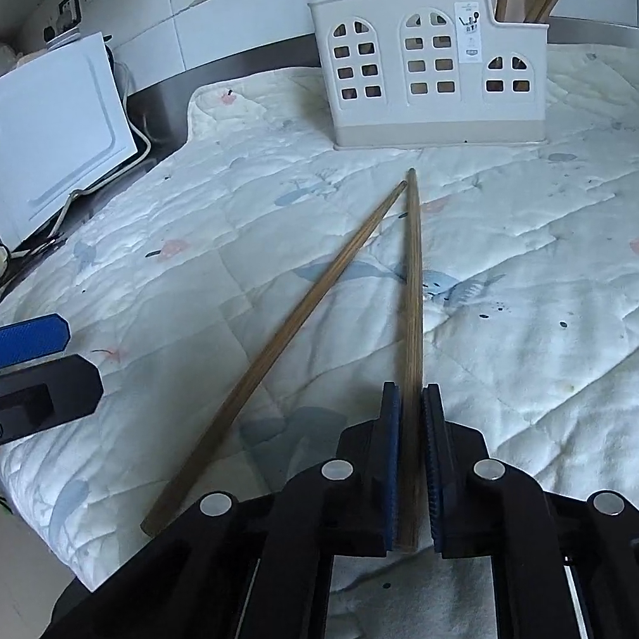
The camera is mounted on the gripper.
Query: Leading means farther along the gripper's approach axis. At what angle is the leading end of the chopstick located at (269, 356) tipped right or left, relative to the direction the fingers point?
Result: 24 degrees right
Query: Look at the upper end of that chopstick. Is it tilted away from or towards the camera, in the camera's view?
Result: Away
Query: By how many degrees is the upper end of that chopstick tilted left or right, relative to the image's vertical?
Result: 36 degrees right
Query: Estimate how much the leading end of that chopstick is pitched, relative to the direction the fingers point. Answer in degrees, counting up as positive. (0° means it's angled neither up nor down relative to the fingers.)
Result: 30
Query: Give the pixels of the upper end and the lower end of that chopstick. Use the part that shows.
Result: (406, 181) and (149, 536)
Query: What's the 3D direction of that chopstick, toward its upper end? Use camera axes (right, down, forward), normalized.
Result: [0.49, -0.69, 0.54]
